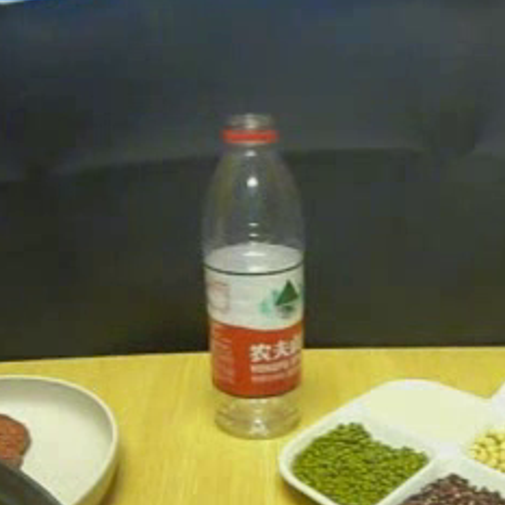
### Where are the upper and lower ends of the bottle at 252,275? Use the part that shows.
244,113 and 258,436

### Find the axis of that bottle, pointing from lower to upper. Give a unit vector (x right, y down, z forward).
[-0.03, -0.99, -0.12]

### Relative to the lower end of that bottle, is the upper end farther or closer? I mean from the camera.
Closer

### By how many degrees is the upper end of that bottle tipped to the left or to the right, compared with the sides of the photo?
2 deg to the left

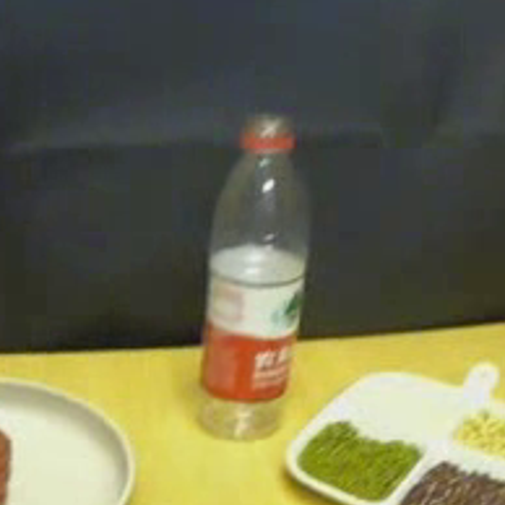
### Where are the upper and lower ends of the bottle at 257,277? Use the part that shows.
270,115 and 234,439

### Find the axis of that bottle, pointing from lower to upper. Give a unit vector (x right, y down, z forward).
[0.09, -0.98, -0.20]

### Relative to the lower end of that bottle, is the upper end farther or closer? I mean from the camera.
Closer

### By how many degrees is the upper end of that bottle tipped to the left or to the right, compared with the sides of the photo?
6 deg to the right

